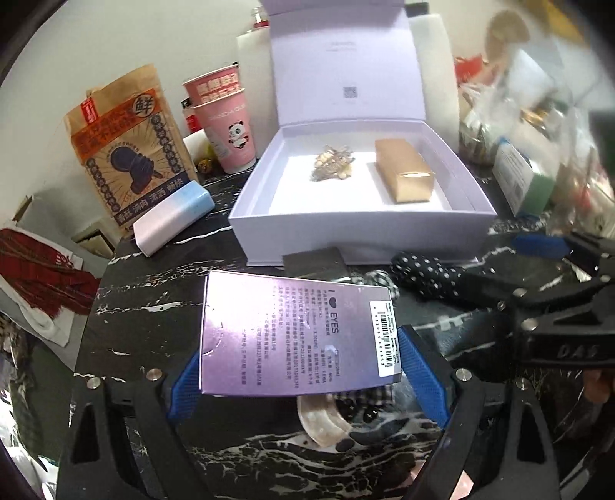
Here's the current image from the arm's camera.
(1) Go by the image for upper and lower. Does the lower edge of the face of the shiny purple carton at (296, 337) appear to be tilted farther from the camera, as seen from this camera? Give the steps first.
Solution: Normal (right, down, forward): x=0.32, y=-0.47, z=-0.82
Result: No
